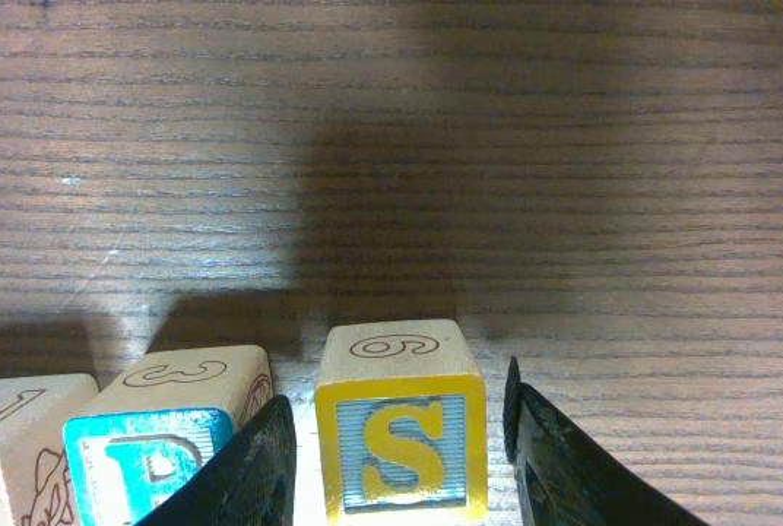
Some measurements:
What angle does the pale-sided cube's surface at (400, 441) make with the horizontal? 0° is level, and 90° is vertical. 7°
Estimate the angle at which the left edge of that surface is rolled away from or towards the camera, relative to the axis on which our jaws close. towards by 3°
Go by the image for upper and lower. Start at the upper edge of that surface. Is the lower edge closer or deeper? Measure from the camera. deeper
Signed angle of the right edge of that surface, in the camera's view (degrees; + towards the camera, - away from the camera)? -4
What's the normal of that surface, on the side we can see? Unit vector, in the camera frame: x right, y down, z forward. (0.04, 0.08, -1.00)
